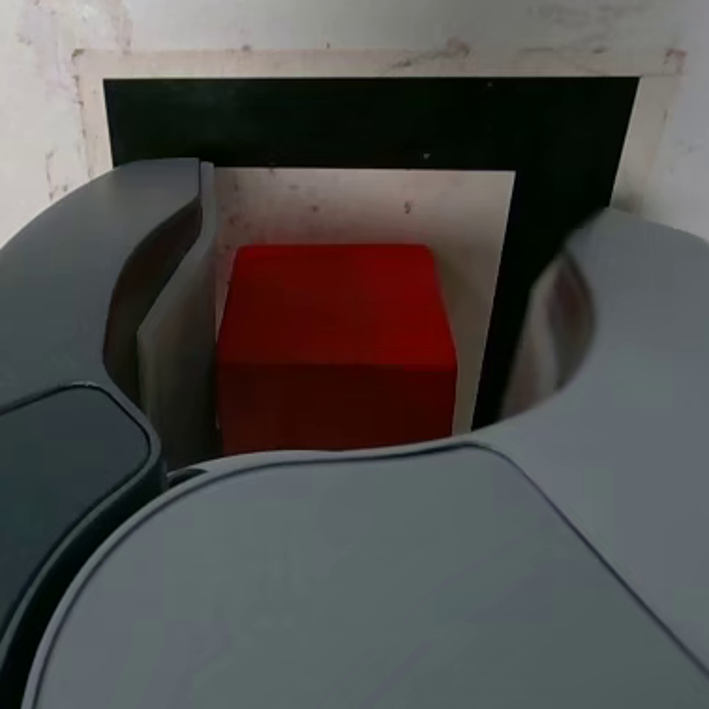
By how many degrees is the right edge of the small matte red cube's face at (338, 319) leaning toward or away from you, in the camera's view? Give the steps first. Normal (right, down, forward): (0.06, -0.80, -0.60)
Result: 5 deg away
